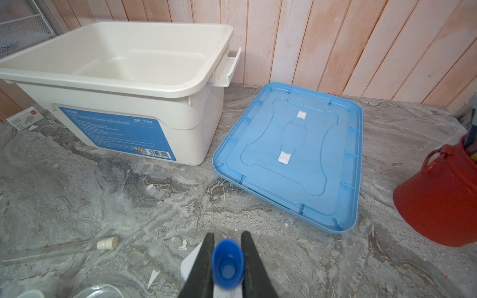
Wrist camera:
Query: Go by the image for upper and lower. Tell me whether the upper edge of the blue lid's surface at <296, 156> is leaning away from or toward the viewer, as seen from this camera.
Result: Away
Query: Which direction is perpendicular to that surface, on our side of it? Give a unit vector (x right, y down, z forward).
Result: [0.02, -0.65, -0.76]
